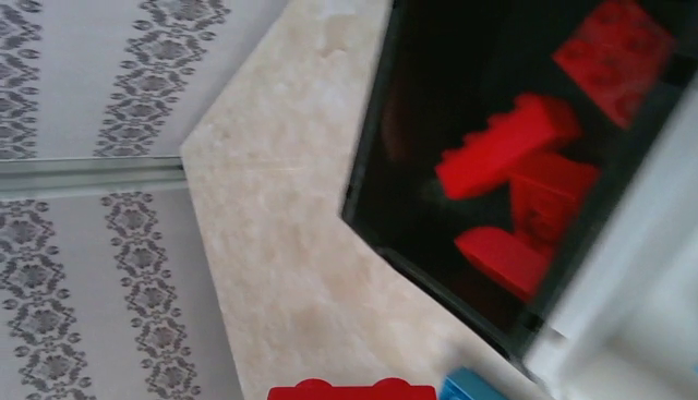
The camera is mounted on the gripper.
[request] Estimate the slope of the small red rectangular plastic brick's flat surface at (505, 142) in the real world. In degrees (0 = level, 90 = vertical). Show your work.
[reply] Normal (right, down, forward): [-0.75, 0.23, -0.62]
Up: [-0.76, 0.10, -0.64]
Result: 8 degrees
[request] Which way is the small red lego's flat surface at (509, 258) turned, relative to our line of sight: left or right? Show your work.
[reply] Normal (right, down, forward): [-0.60, -0.30, -0.74]
Result: Left
